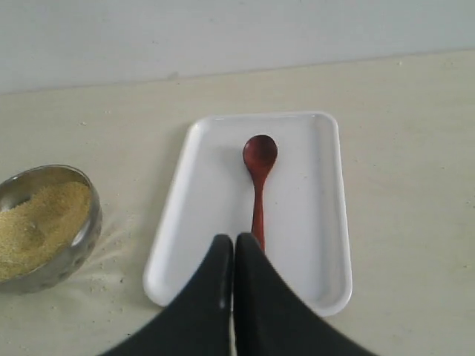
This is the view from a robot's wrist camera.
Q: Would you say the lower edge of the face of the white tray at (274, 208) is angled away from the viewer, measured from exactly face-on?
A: no
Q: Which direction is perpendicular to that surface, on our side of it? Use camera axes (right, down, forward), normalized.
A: (-0.15, -0.64, -0.75)
